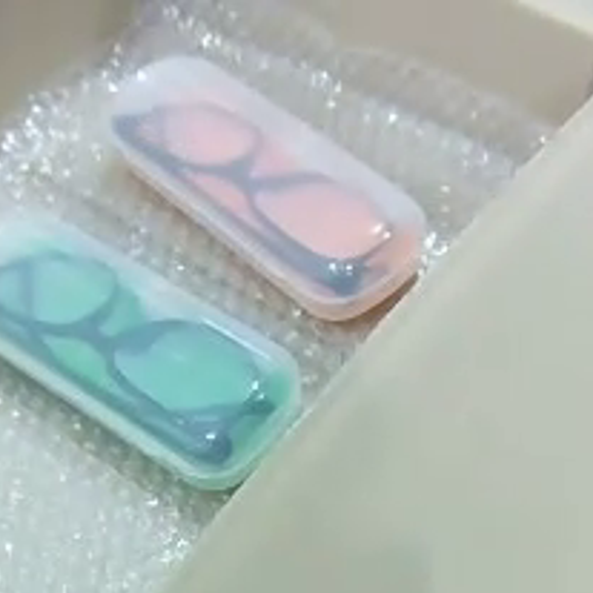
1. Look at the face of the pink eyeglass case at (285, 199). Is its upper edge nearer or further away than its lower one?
Further away.
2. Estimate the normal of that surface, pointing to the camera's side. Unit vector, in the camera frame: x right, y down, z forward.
(-0.11, -0.58, -0.81)
